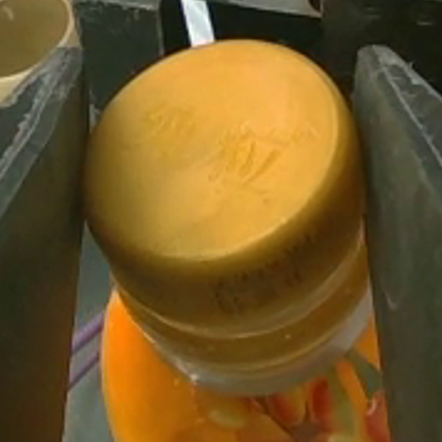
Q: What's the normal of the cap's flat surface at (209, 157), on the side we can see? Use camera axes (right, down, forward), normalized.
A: x=-0.17, y=-0.47, z=-0.87
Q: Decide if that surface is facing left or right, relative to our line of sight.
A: left
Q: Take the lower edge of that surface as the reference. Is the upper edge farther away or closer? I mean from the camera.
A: farther away
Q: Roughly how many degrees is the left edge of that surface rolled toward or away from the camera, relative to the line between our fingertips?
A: away from the camera by 9°
